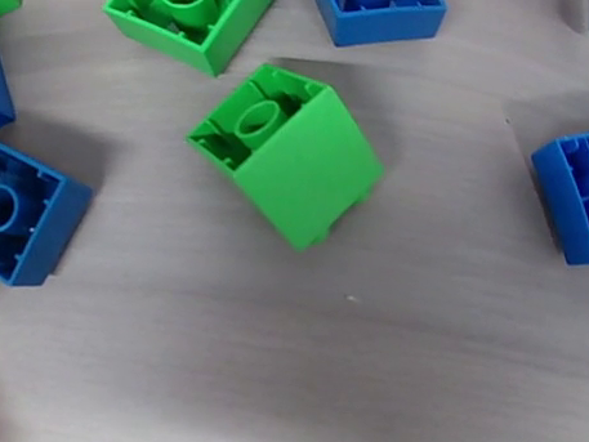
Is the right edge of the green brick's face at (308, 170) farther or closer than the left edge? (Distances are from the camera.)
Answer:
farther
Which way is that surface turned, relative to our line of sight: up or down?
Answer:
down
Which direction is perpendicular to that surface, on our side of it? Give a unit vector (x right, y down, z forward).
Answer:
(0.46, 0.39, -0.80)
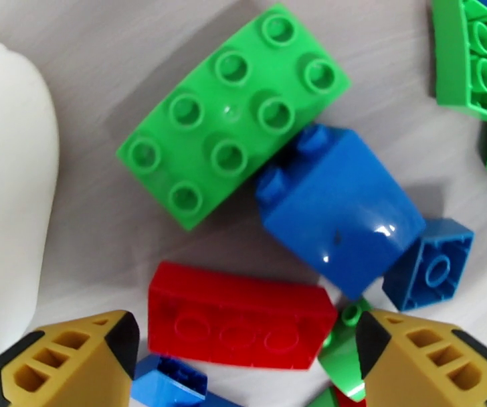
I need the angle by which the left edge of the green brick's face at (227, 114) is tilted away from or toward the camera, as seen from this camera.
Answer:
0 degrees
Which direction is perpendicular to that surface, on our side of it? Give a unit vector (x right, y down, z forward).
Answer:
(0.06, 0.30, -0.95)
